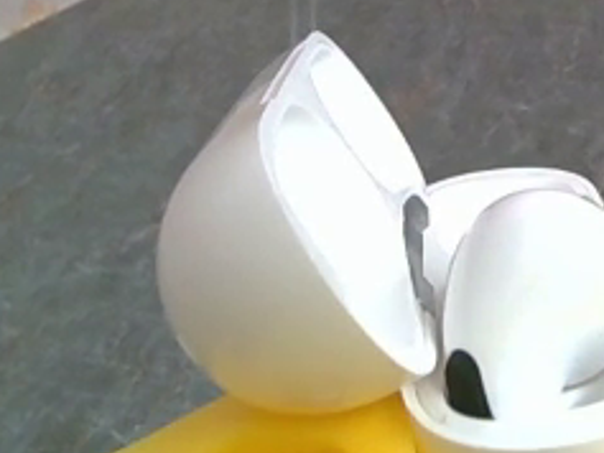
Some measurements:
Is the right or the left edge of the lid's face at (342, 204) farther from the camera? right
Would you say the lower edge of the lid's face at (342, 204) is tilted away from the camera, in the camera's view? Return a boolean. false
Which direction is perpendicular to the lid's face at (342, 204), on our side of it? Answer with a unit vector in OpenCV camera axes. [0.80, -0.51, -0.32]
